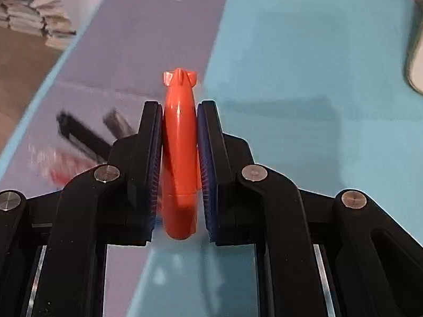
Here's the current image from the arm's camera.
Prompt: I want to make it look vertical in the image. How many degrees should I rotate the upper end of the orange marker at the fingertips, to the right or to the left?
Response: 0 degrees

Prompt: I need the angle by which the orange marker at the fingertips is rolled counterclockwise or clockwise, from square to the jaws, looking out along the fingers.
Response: 0 degrees

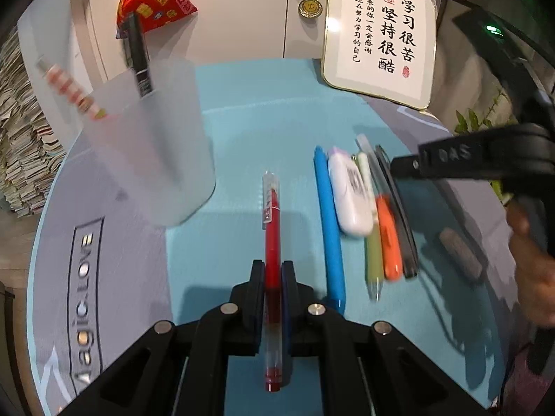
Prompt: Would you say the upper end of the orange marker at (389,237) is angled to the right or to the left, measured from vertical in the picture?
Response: Left

